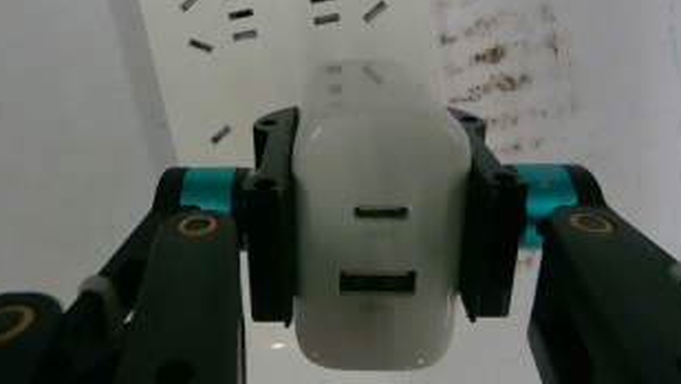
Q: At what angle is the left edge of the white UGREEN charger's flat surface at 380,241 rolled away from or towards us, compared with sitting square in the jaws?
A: 1° away
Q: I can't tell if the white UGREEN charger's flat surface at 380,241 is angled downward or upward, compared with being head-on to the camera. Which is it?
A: Down
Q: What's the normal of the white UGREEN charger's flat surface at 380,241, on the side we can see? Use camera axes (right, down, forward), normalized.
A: (0.04, 0.40, -0.92)
